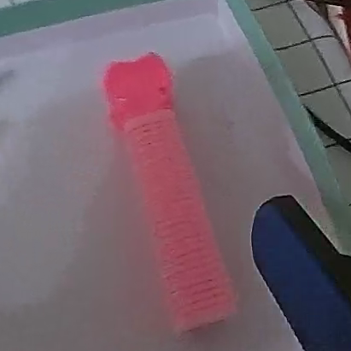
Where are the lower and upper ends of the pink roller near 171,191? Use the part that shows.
207,325 and 130,57
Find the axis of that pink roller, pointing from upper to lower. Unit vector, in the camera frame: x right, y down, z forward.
[0.27, 0.87, -0.41]
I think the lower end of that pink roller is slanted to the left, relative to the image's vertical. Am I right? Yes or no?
No.
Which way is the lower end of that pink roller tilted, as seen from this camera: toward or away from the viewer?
Toward the viewer.
